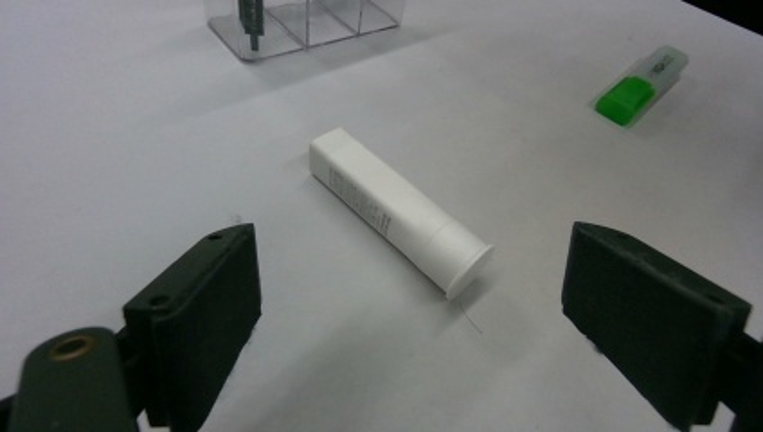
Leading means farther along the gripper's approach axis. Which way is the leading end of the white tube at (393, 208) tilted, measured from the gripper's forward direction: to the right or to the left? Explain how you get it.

Ends: left (312, 141); right (475, 276)
Axis, right to left (right, down, forward): x=-0.70, y=-0.60, z=0.39
Fingers: x=0.00, y=-0.32, z=0.95
Result: Left

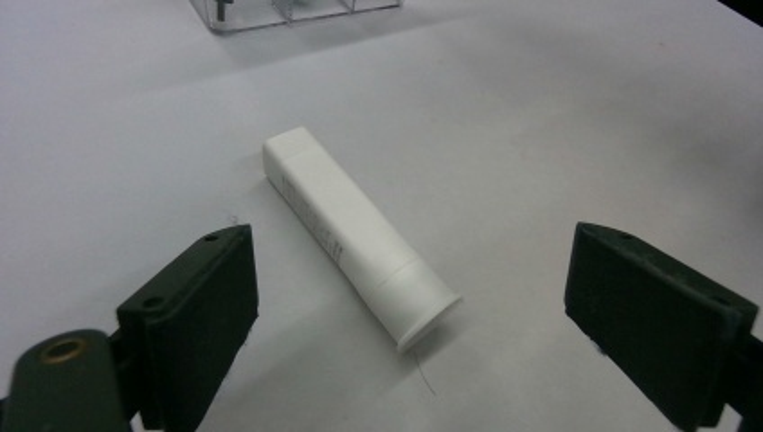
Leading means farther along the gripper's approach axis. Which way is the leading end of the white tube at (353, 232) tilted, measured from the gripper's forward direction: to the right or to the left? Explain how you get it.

Ends: upper (273, 136); lower (432, 327)
Axis, lower to upper (right, down, forward): x=-0.62, y=-0.70, z=0.34
Fingers: x=0.00, y=-0.32, z=0.95
Result: Left

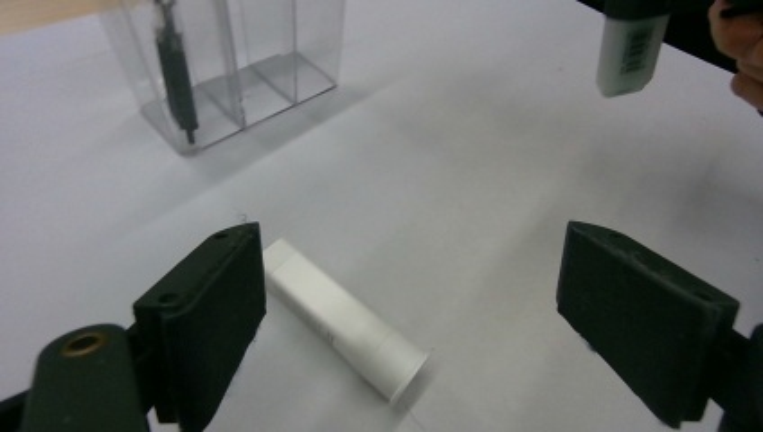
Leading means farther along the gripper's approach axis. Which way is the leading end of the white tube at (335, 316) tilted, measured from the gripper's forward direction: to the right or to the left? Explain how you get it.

Ends: left (265, 250); right (409, 384)
Axis, right to left (right, down, forward): x=-0.75, y=-0.59, z=0.29
Fingers: x=0.00, y=-0.32, z=0.95
Result: Left

